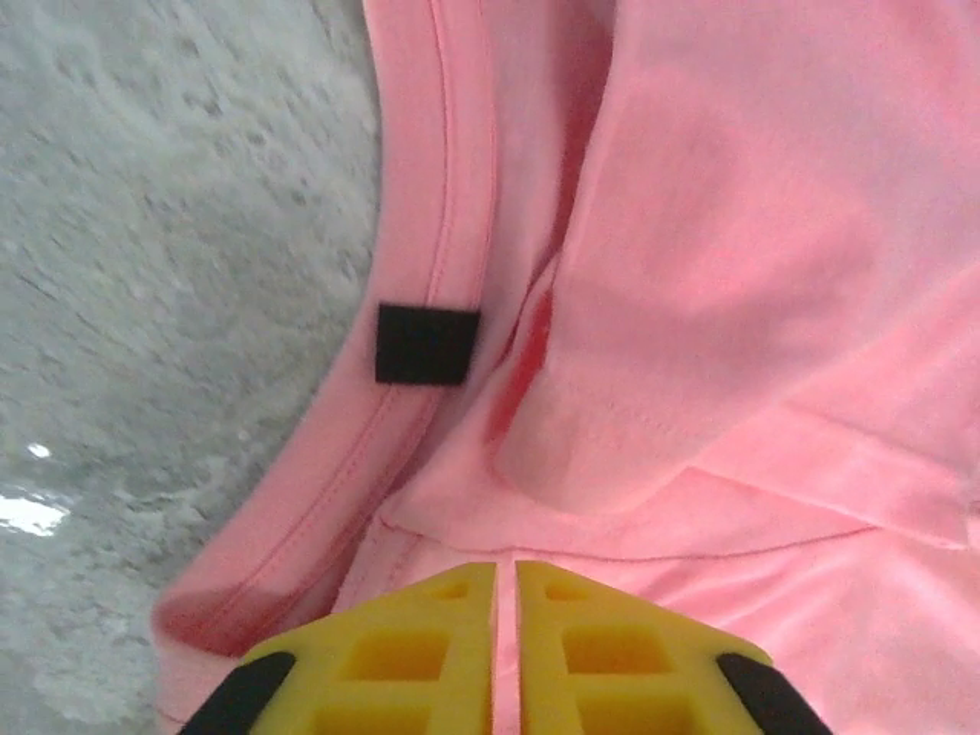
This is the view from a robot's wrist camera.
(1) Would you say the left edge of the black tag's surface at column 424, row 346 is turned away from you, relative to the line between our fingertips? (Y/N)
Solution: N
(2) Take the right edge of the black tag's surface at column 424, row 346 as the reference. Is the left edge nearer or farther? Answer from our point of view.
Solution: nearer
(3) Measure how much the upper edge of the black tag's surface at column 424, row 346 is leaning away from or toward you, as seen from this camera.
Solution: toward by 4 degrees
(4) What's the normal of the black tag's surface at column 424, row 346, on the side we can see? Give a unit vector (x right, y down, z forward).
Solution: [0.37, 0.10, -0.93]
